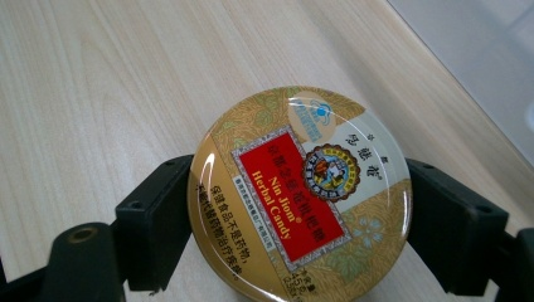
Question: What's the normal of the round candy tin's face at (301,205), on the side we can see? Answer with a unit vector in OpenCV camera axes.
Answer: (-0.03, -0.21, -0.98)

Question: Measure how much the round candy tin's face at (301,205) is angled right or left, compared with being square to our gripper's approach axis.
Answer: 3° left

